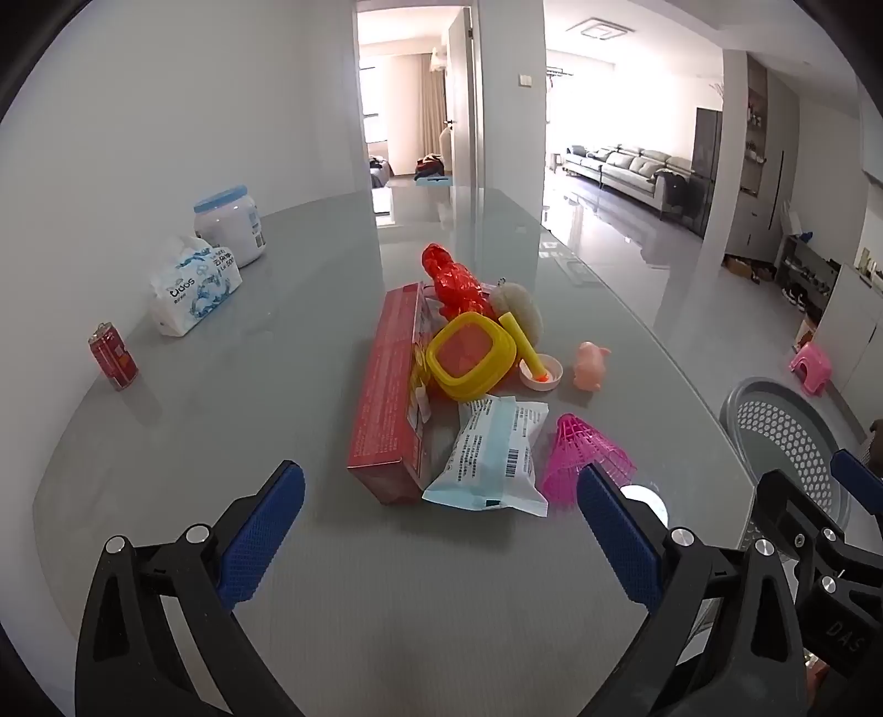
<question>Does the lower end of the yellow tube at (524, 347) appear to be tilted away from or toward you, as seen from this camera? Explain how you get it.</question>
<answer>Ends: lower (544, 381); upper (504, 314)
Axis, upper to lower (right, down, forward): [0.55, 0.82, 0.17]
Result: Away.</answer>
